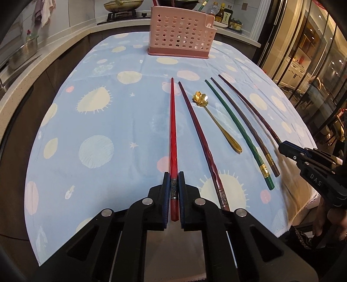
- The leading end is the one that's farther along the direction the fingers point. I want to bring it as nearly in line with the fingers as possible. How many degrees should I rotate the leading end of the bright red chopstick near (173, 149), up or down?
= Turn it 36° down.
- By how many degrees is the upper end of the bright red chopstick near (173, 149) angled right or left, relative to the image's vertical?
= 1° left.
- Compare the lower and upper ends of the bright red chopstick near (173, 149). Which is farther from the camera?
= The upper end.
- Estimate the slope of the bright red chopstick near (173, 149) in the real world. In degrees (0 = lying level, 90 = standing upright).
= 6°.
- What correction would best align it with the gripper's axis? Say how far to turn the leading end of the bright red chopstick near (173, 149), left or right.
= Turn it 1° right.
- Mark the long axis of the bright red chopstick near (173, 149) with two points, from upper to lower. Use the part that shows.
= (172, 77) and (174, 221)
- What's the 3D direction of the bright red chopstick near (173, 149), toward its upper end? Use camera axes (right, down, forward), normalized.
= [-0.02, -0.78, 0.63]
